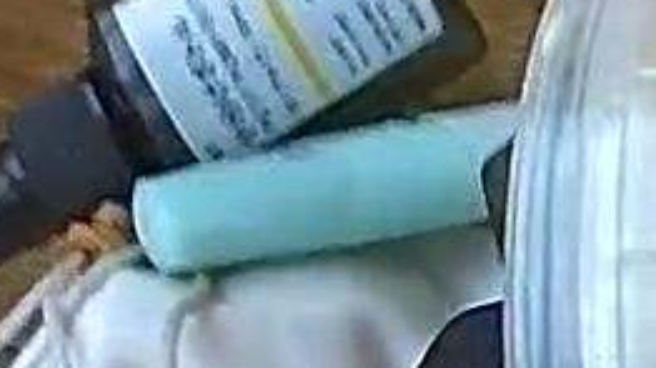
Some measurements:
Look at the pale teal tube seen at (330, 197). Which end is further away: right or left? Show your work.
Ends: left (134, 239); right (528, 151)
Axis, right to left (right, down, forward): (-0.95, 0.22, -0.22)
Result: the right end

